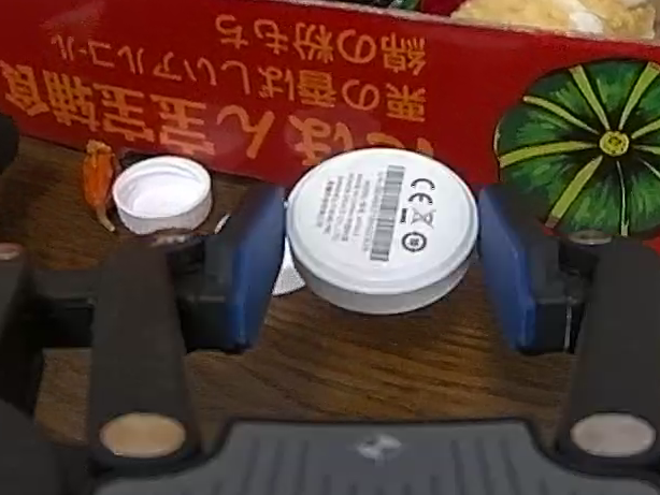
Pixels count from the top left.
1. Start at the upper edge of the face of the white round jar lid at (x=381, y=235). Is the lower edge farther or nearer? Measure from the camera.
nearer
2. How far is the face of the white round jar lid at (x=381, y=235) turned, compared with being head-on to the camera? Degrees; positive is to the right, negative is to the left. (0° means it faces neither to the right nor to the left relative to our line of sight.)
0
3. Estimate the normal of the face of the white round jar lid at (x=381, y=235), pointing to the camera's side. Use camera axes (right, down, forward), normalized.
(-0.05, -0.61, -0.79)
